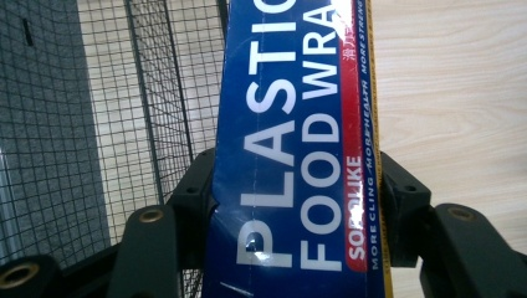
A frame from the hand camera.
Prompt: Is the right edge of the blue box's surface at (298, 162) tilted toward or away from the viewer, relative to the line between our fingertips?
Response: Toward.

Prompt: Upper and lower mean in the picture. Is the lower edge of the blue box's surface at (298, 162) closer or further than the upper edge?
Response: Closer.

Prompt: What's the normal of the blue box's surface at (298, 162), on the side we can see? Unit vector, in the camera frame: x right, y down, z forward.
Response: [-0.14, -0.27, -0.95]

